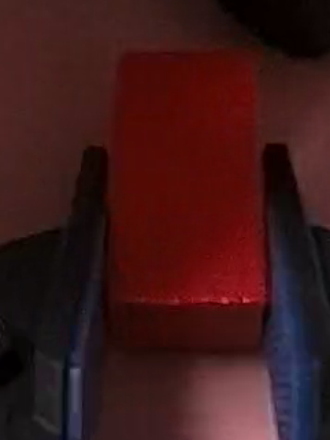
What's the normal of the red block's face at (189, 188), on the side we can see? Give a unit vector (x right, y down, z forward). (-0.07, -0.44, -0.90)
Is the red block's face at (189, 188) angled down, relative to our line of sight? nope
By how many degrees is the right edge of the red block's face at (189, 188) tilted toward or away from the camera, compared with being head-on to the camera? toward by 3 degrees
